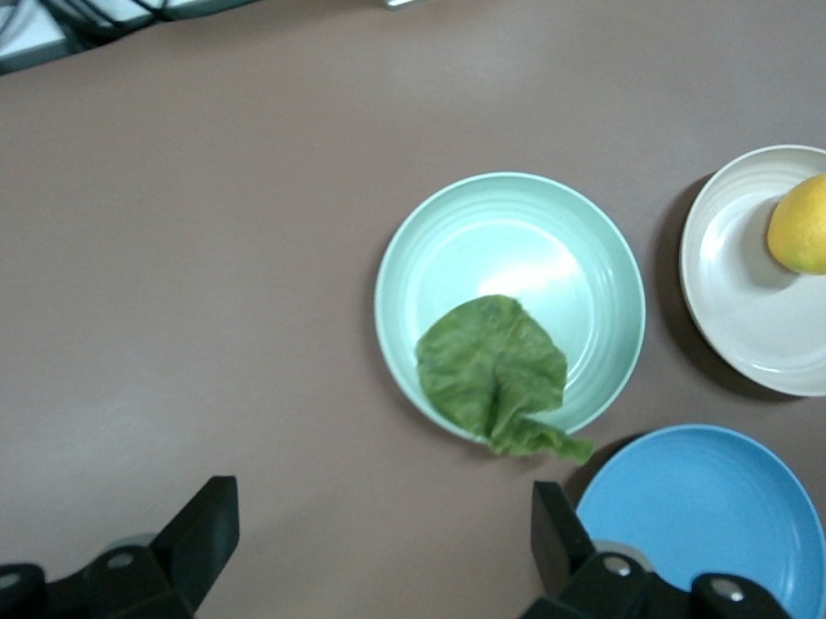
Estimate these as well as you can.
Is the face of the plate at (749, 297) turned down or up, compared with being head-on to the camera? up
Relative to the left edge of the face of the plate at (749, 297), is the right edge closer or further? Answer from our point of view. further
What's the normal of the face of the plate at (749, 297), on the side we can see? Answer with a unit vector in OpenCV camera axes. [0.10, -0.13, -0.99]
